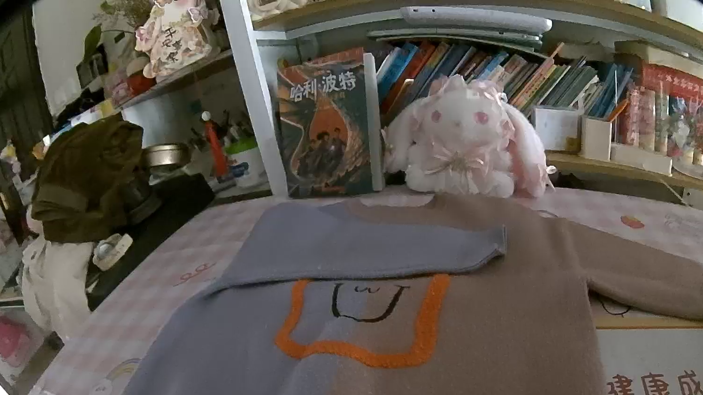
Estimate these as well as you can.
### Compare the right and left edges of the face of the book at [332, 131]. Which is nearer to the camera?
right

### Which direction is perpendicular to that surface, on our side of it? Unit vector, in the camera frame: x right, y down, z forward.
[-0.51, 0.14, -0.85]

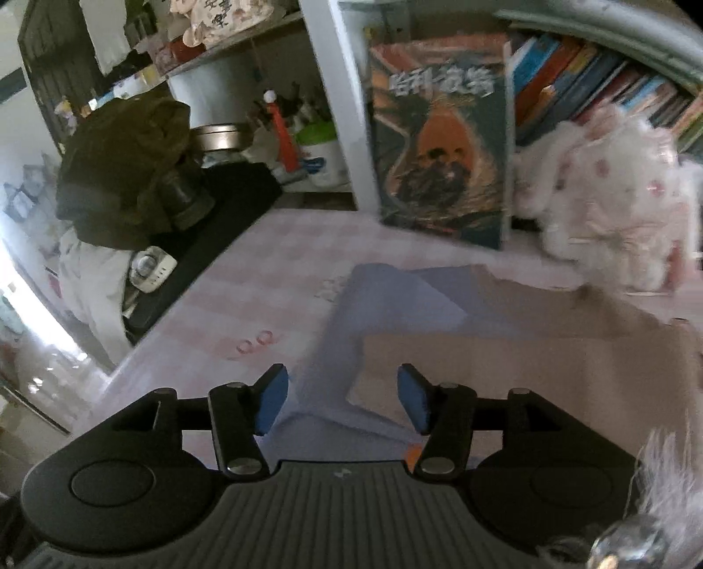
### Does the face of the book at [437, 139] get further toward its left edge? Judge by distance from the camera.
yes

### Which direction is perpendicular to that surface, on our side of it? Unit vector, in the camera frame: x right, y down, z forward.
[-0.65, 0.40, -0.65]

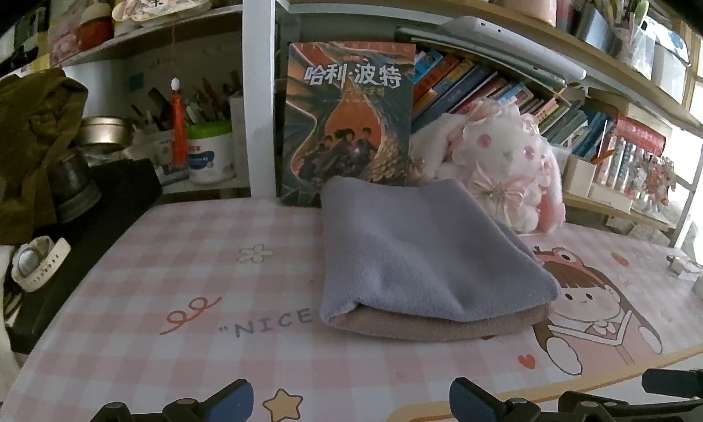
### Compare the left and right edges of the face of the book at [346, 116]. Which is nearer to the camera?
right

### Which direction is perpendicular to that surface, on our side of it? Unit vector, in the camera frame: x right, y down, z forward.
[-0.17, 0.14, -0.98]

